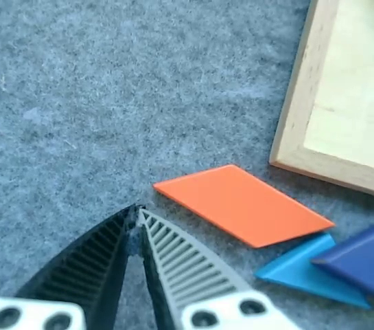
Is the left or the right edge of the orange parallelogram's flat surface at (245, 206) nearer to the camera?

the left edge

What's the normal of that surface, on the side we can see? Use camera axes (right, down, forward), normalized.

[0.12, -0.09, -0.99]

